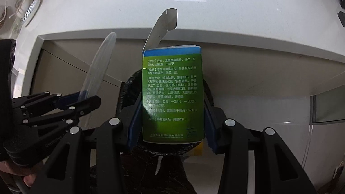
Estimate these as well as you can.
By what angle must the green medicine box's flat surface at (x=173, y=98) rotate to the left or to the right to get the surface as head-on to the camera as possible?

turn it right by 7°

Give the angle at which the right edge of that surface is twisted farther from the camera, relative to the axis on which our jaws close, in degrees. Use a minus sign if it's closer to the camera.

-7

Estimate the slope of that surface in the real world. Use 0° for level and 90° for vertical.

7°

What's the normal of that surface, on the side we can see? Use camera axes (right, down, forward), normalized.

x=-0.12, y=0.00, z=-0.99

